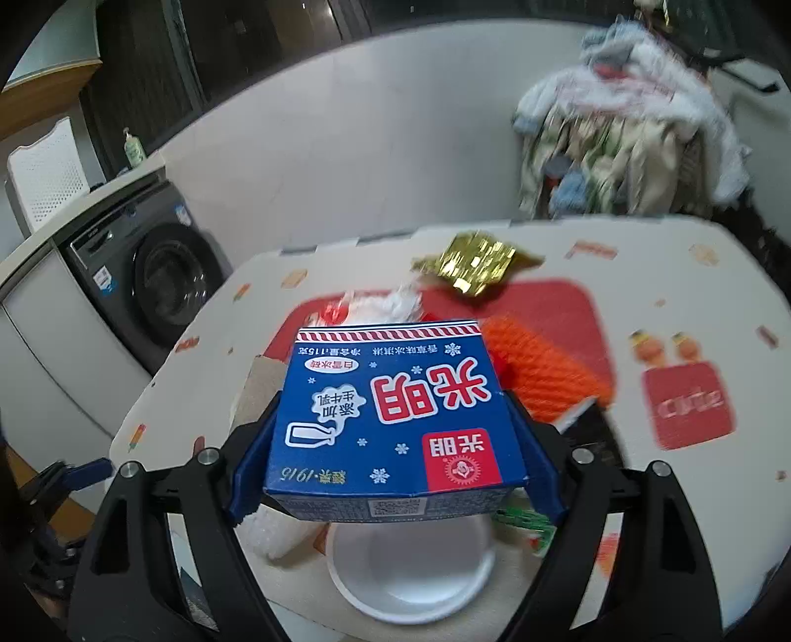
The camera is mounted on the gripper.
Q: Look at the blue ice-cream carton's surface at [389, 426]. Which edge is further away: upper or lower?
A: The upper edge
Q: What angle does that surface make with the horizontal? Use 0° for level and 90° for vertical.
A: 17°
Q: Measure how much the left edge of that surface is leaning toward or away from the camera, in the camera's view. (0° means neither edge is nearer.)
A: 0°
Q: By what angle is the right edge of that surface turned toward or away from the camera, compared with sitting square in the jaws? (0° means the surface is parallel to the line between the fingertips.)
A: 1° away from the camera
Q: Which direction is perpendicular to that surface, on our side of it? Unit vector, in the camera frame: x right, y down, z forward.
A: x=0.01, y=-0.81, z=-0.58
